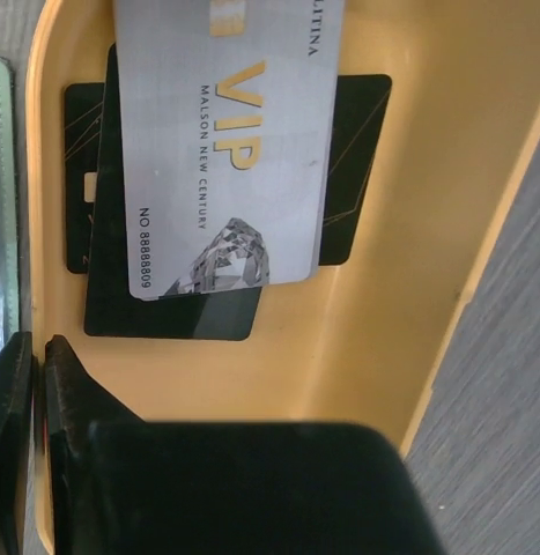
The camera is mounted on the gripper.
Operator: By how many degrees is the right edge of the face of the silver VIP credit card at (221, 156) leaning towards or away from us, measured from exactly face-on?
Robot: Away from us by 19 degrees
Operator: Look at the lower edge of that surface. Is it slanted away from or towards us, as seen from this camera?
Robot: Away from us
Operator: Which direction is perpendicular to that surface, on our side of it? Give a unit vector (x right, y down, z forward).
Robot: x=0.39, y=0.42, z=-0.82
